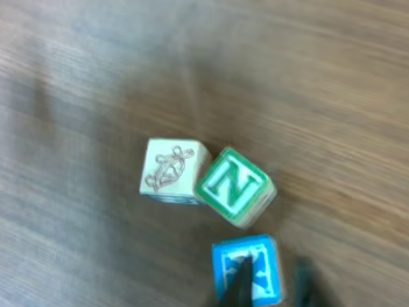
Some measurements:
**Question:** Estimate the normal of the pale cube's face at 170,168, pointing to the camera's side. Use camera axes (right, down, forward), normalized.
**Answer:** x=-0.28, y=-0.28, z=-0.92

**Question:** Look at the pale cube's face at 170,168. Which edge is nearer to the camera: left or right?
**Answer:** Right.

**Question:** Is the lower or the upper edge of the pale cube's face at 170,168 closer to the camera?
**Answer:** Lower.

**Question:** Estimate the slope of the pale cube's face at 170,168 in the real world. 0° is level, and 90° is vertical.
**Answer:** 1°.

